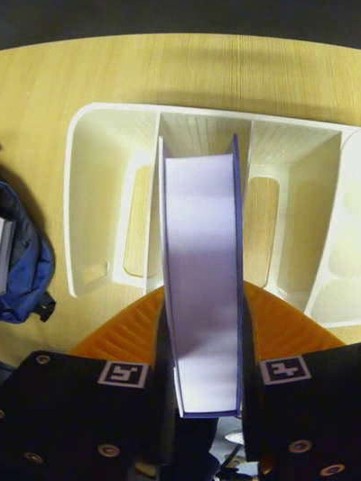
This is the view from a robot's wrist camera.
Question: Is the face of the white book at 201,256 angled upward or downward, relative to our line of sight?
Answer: downward

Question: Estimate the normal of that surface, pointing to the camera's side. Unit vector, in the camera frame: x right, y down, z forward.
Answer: x=-0.06, y=0.15, z=-0.99

